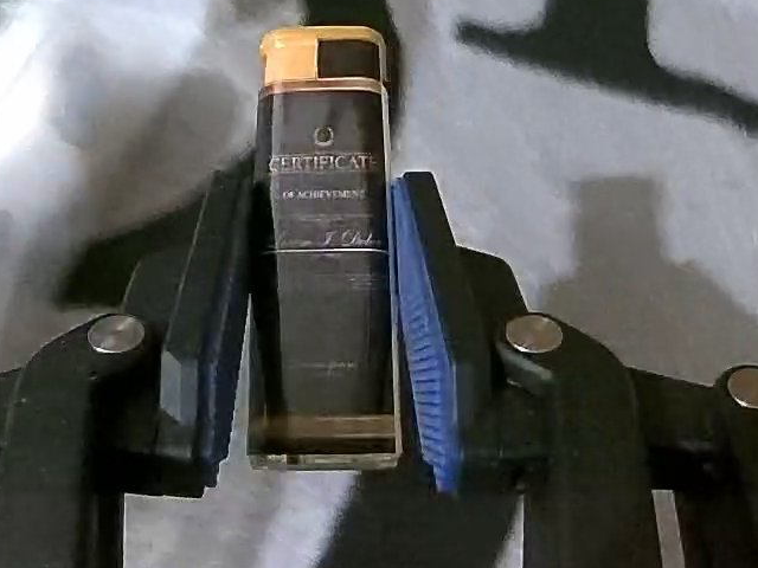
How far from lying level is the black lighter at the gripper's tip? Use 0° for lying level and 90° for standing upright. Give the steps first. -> Ends: upper column 323, row 26; lower column 333, row 469
Axis, lower to upper (right, down, forward): [-0.05, -0.98, 0.17]
Up: [0.06, -0.43, -0.90]
Result: 16 degrees
